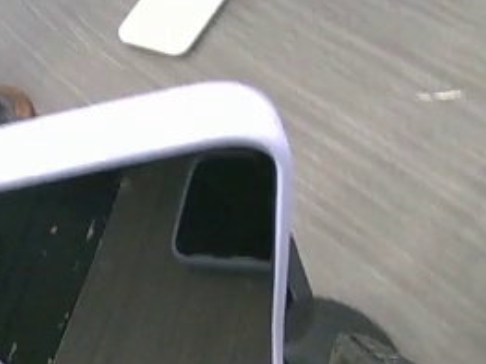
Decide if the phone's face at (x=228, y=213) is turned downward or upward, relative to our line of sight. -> downward
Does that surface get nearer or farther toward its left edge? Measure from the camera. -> nearer
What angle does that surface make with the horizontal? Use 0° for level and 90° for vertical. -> 88 degrees
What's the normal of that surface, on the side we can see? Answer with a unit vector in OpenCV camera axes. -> x=0.17, y=0.82, z=-0.55
